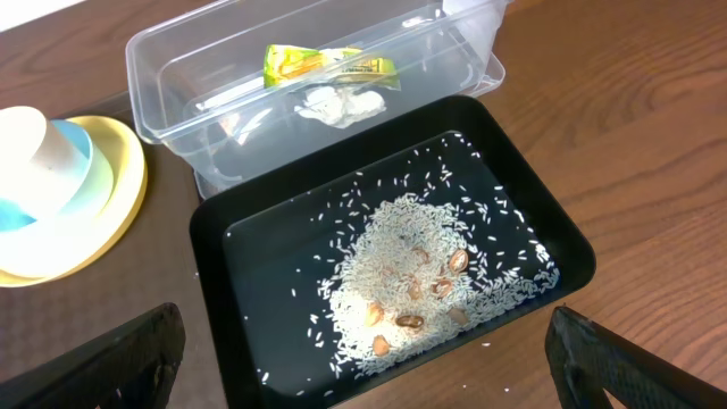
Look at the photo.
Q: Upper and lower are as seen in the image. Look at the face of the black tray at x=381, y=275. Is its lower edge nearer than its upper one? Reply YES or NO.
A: YES
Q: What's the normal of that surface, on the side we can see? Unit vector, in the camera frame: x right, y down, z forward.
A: (-0.13, -0.42, -0.90)
